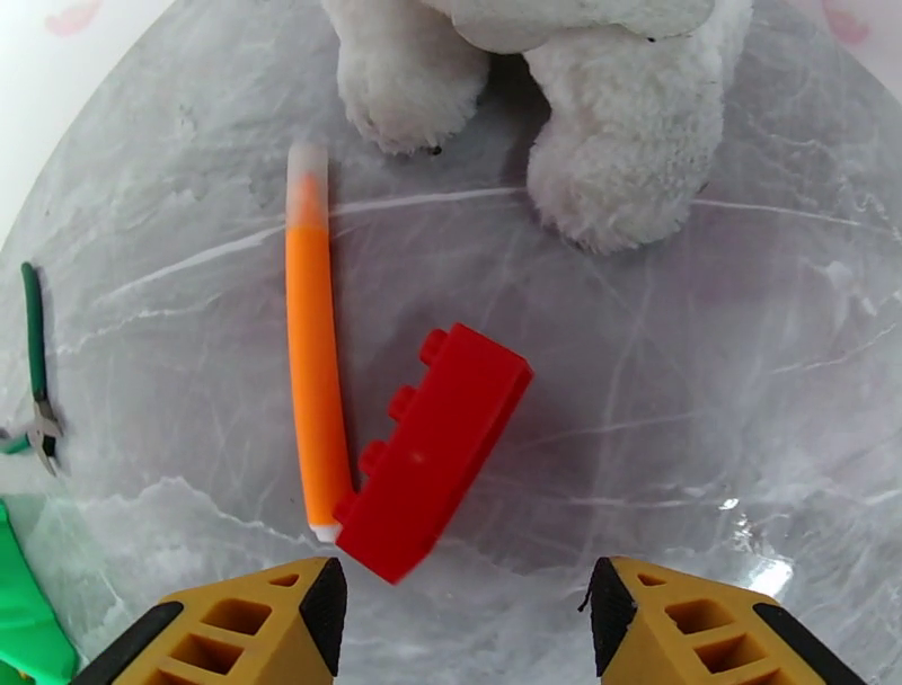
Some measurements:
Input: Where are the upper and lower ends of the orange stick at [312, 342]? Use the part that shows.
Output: [309, 142] and [335, 542]
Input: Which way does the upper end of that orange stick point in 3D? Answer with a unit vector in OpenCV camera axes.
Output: x=-0.13, y=-0.97, z=0.21
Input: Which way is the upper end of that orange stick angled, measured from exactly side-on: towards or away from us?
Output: Away
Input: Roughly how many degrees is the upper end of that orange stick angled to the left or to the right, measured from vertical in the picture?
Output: 4° left
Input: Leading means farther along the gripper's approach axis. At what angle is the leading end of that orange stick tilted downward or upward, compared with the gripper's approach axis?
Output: 51° up
